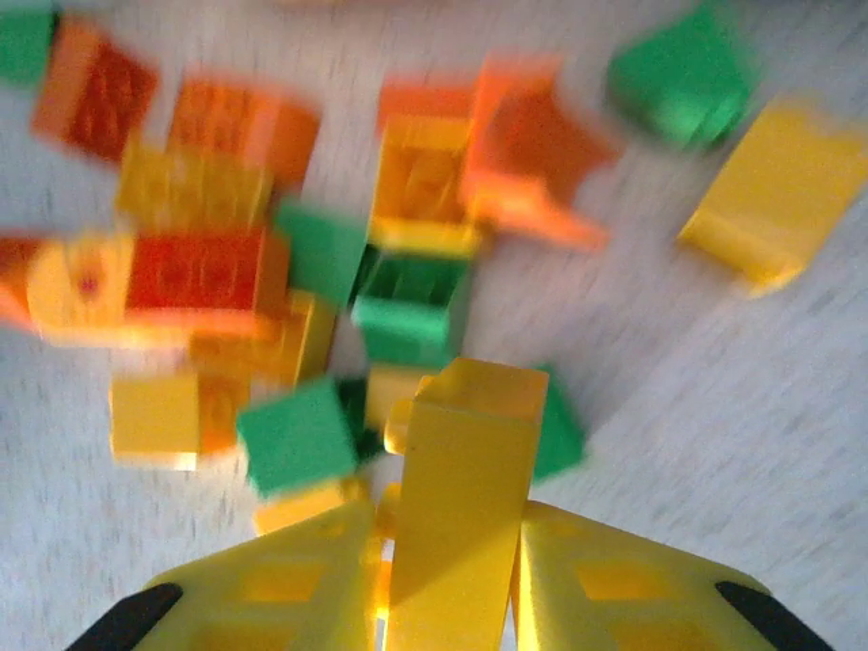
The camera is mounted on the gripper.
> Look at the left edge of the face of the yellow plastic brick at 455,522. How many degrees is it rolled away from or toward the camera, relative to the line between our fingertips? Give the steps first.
Normal (right, down, forward): x=-0.15, y=0.14, z=-0.98
Line between the fingertips: x=1.00, y=-0.01, z=-0.01
Result: 8 degrees away from the camera
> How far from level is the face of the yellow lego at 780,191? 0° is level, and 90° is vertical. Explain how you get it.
Normal (right, down, forward): x=-0.26, y=-0.05, z=-0.96
Up: x=-0.26, y=-0.03, z=-0.97
Result: 1 degree
